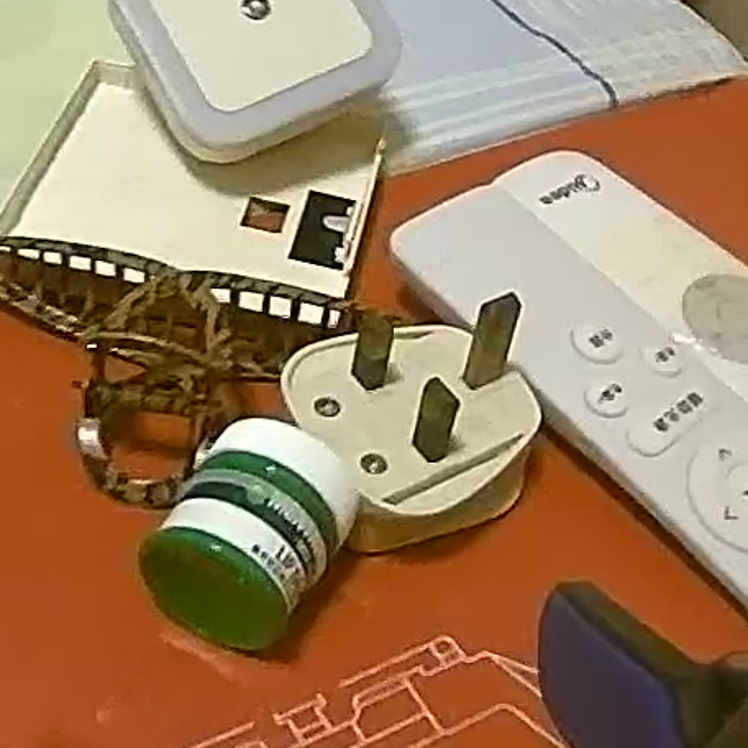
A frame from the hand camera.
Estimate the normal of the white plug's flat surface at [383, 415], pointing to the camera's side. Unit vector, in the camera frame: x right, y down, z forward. (0.17, -0.63, -0.76)
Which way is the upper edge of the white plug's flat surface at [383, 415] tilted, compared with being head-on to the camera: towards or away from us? away
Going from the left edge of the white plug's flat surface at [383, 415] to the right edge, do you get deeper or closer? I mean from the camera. deeper
